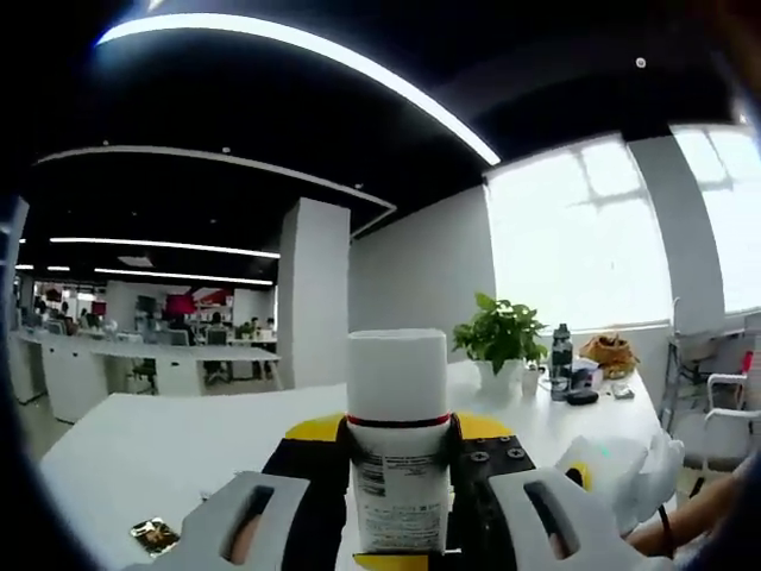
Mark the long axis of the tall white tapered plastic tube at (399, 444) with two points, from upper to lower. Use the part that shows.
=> (390, 329) and (409, 553)
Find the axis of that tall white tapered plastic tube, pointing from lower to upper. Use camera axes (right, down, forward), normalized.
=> [-0.07, -0.94, 0.32]
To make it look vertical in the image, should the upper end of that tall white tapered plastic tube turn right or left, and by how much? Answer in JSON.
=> {"turn": "right", "degrees": 5}
